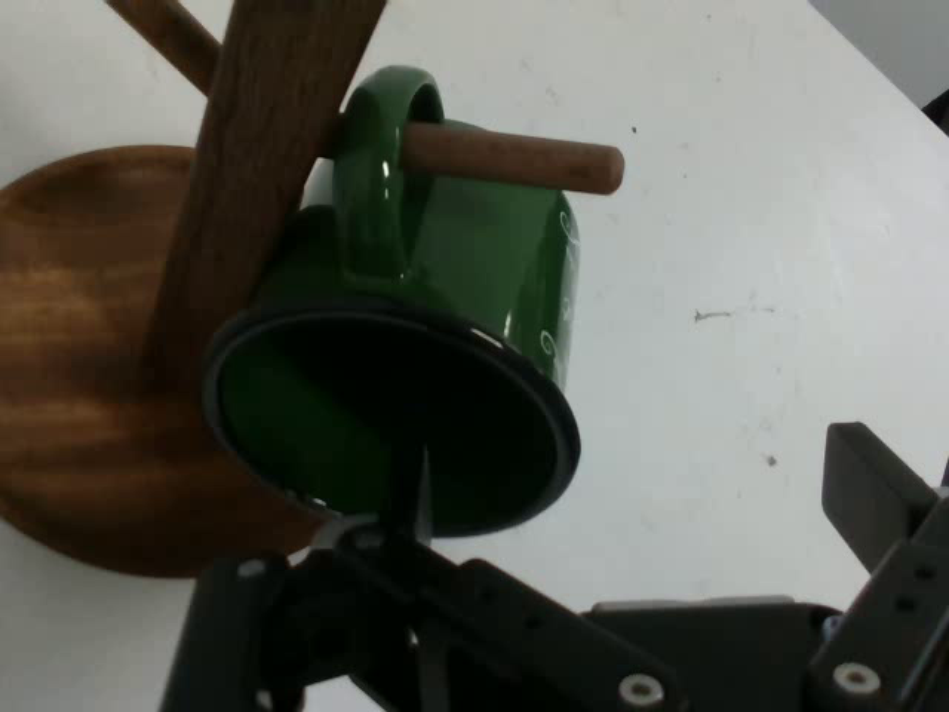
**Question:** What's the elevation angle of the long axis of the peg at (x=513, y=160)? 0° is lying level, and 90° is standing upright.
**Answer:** 36 degrees

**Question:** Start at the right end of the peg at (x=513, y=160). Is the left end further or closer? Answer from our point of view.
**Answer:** further

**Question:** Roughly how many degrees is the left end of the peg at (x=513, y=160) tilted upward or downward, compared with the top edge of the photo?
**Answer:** up by 8 degrees

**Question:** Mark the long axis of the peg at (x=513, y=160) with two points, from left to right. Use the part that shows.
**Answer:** (x=404, y=145) and (x=623, y=175)

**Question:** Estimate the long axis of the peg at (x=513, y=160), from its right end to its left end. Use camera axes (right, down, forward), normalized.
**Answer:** (-0.94, -0.19, 0.27)

